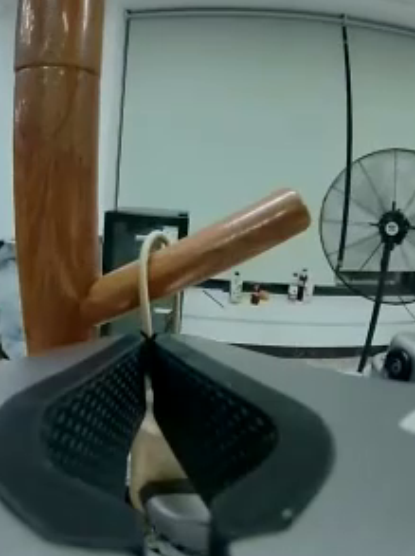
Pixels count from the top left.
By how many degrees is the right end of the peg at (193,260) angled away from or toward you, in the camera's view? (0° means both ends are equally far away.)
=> 8 degrees away
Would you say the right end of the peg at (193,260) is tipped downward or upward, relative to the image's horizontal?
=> up
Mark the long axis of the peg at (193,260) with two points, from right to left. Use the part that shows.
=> (305,205) and (80,309)
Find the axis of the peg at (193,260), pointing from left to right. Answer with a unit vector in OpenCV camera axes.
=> (0.89, -0.43, 0.13)
